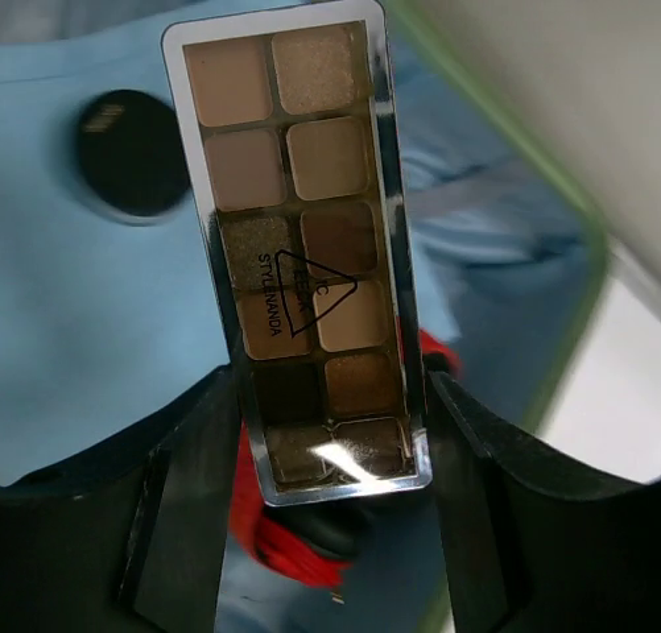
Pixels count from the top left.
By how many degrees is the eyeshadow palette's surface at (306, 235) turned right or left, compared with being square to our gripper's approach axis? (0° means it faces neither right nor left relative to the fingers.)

2 degrees right

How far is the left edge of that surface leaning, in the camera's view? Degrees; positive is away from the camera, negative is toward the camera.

4

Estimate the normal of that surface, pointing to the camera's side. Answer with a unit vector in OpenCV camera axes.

(-0.02, 0.27, -0.96)

